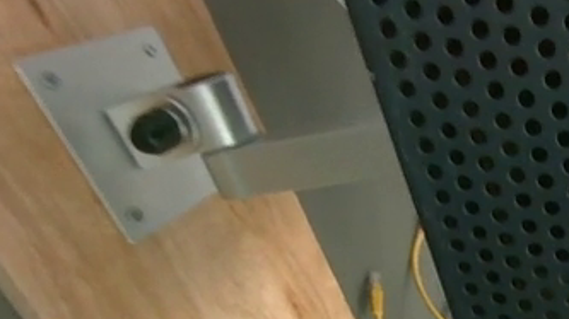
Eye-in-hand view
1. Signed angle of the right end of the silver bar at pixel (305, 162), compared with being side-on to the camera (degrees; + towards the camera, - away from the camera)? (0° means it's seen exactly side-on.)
32
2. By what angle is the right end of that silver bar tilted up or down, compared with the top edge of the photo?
9 degrees up
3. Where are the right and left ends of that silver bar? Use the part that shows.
(394, 147) and (210, 178)
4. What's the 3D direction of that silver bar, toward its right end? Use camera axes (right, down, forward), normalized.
x=0.82, y=-0.18, z=-0.54
